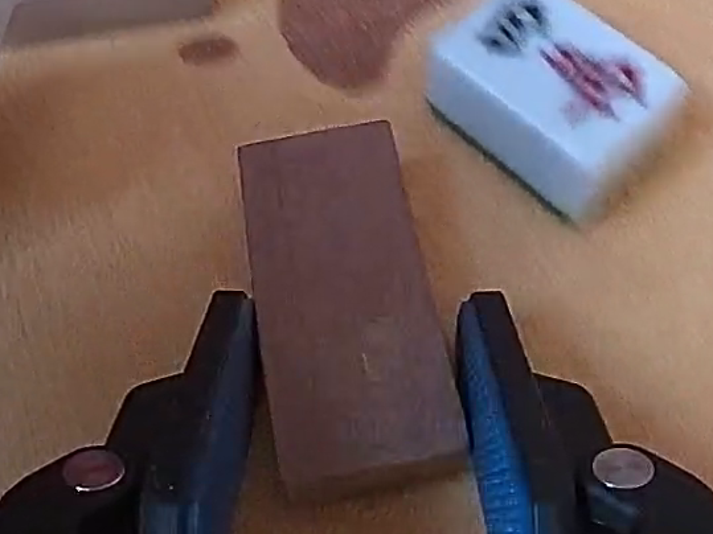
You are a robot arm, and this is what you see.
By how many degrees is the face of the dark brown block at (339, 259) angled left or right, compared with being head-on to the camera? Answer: 8 degrees left
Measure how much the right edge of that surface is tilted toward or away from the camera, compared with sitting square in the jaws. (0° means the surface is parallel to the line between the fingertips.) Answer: 5 degrees toward
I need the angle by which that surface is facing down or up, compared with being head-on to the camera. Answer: 35 degrees up
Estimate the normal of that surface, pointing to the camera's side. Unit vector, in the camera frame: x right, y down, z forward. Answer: (-0.09, -0.57, -0.82)
